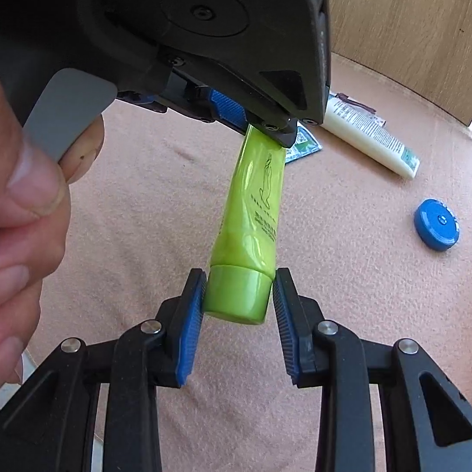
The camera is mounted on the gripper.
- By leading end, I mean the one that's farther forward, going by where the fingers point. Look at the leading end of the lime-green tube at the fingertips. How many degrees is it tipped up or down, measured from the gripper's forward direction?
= 45 degrees up
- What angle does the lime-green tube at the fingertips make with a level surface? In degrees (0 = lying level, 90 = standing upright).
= 6 degrees
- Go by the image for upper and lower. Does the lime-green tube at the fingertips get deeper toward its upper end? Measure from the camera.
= Yes
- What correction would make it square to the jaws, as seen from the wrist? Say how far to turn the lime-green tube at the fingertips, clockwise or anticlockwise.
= Turn it 14 degrees anticlockwise
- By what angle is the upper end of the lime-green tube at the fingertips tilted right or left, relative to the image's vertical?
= 10 degrees right
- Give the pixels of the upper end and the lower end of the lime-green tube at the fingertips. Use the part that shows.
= [266, 128] and [231, 321]
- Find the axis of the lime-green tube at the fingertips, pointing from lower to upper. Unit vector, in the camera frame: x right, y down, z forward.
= [0.18, -0.90, 0.39]
